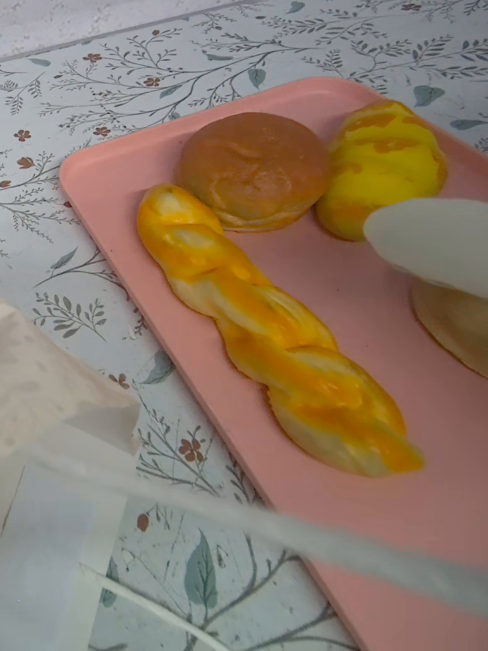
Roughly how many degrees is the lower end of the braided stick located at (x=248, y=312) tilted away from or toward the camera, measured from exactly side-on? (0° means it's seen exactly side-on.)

17 degrees toward

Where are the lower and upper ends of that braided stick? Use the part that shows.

(x=393, y=477) and (x=145, y=193)

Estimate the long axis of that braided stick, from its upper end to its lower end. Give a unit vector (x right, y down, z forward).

(0.55, 0.79, -0.25)

